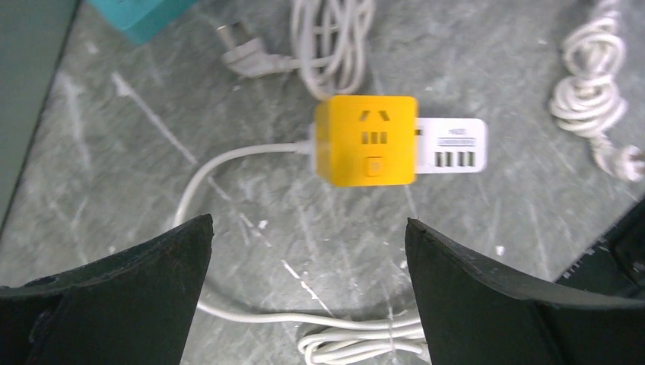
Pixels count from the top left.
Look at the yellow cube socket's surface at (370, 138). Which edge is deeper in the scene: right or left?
the right edge

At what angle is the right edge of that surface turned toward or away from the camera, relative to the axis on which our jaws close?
away from the camera by 11 degrees

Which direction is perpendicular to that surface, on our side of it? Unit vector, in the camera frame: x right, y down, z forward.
(0.18, 0.09, -0.98)

